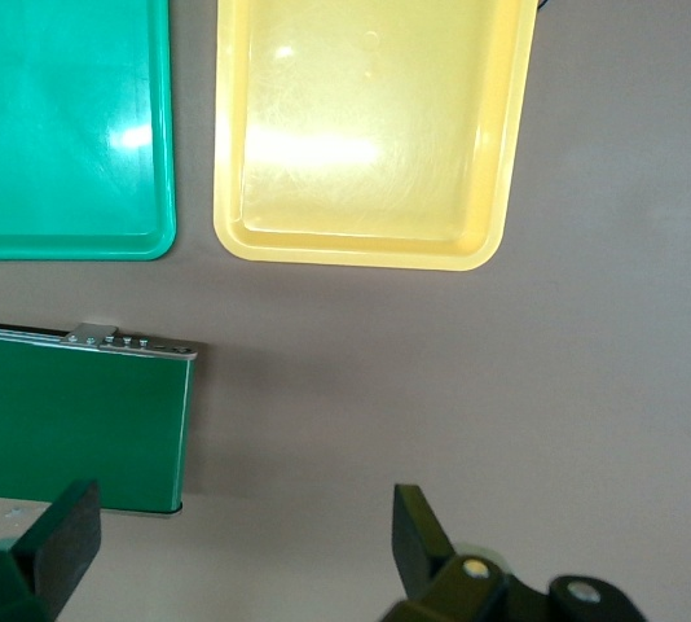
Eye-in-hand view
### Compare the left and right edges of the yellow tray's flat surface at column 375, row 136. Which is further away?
right

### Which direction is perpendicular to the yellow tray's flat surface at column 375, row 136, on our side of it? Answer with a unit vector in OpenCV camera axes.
[0.16, 0.22, -0.96]

